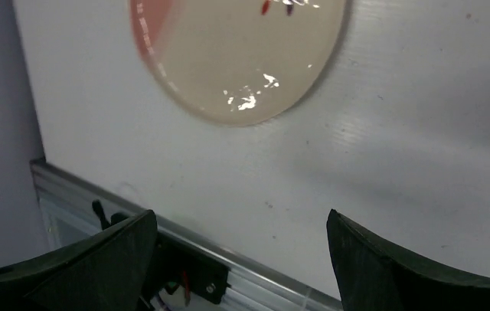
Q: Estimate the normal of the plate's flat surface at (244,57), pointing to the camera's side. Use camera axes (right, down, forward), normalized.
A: [-0.45, 0.30, -0.84]
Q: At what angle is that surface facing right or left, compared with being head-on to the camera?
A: 27° left
